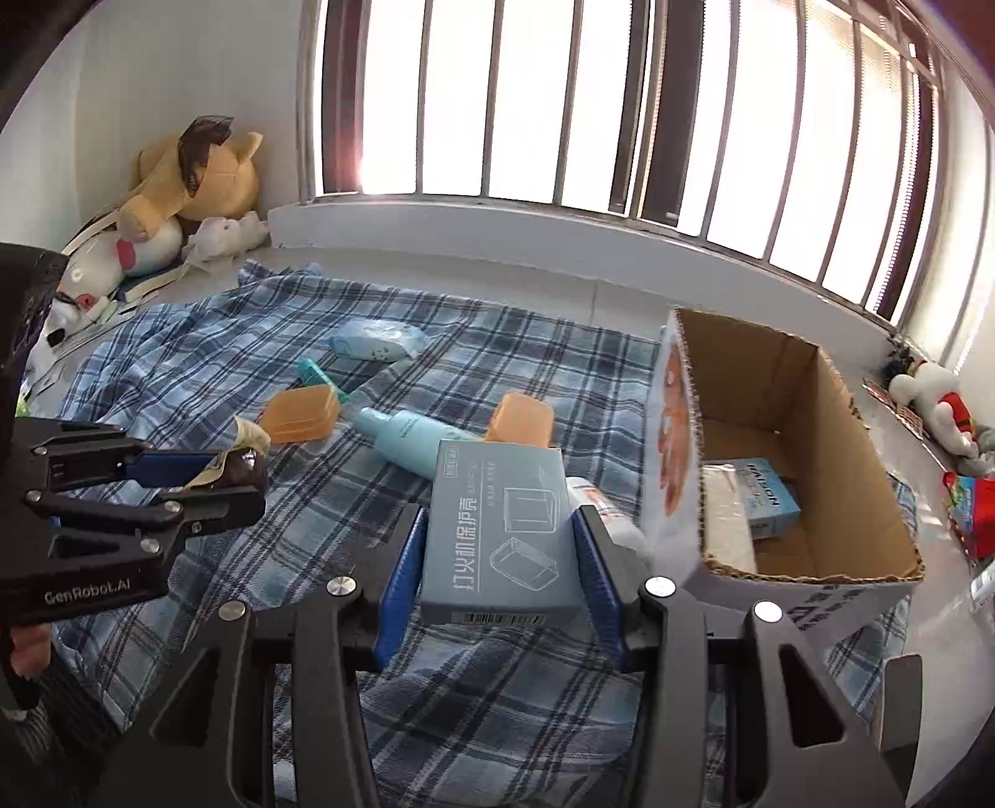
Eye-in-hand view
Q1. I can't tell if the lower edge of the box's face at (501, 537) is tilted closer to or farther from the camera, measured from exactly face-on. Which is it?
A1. Closer.

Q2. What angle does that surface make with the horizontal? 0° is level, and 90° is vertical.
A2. 4 degrees.

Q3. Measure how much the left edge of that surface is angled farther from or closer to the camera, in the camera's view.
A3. Closer by 7 degrees.

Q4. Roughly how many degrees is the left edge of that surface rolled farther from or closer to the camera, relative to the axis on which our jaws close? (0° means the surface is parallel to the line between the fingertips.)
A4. Closer by 6 degrees.

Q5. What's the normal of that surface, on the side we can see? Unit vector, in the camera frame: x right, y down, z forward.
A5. x=0.11, y=-0.74, z=-0.67

